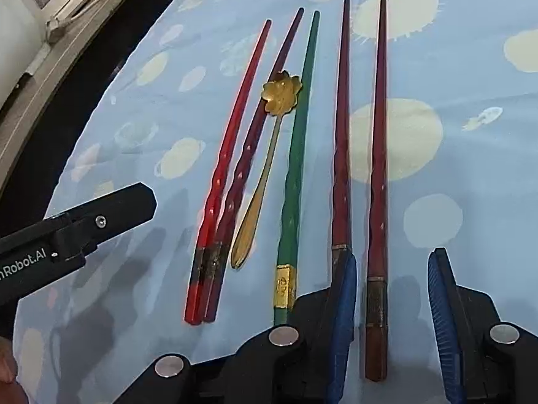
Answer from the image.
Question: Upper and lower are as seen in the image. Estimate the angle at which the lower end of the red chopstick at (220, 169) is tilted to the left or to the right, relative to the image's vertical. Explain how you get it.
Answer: Ends: lower (190, 324); upper (270, 19)
Result: Left by 15 degrees.

